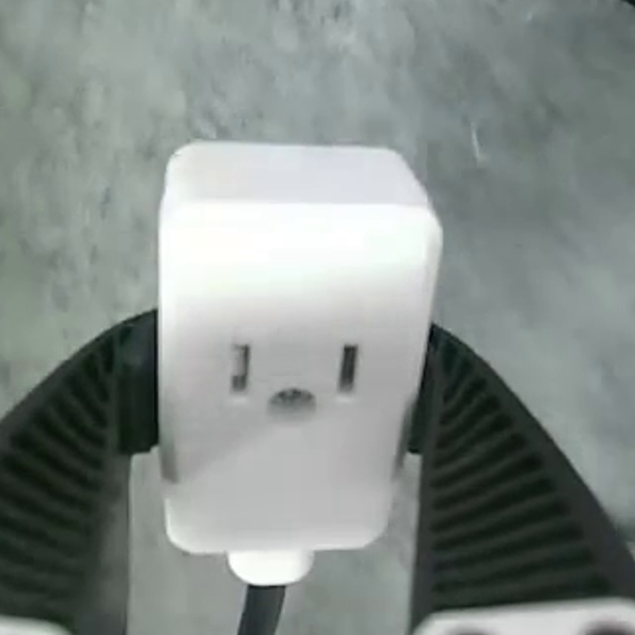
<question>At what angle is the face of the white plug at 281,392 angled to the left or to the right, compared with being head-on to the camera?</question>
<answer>To the right by 5°.</answer>
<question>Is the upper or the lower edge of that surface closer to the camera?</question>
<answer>The upper edge.</answer>
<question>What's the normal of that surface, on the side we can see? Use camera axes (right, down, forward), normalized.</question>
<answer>[0.11, 0.52, -0.85]</answer>
